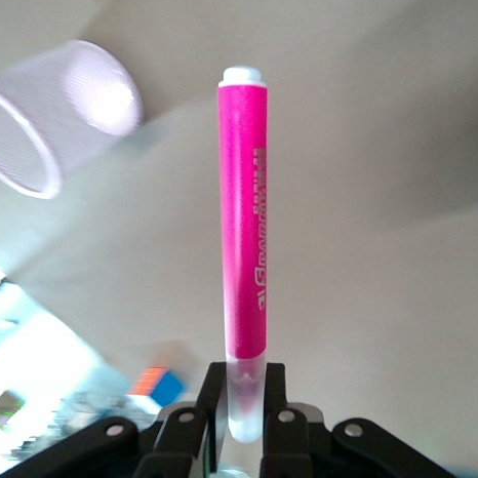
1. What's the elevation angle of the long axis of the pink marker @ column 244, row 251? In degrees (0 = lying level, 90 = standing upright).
21°.
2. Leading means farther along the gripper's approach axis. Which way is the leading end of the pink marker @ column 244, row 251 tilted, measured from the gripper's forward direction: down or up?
Down.
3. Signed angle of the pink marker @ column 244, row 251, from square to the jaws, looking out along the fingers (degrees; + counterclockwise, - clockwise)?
-2
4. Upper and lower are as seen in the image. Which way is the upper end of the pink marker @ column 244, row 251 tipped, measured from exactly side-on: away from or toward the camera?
Toward.
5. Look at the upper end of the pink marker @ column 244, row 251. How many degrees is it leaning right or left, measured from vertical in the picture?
0°.
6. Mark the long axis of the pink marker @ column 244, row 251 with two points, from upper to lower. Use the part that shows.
column 243, row 67 and column 246, row 441
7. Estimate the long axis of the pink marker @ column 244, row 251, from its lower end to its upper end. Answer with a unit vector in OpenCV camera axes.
[-0.01, -0.93, -0.38]
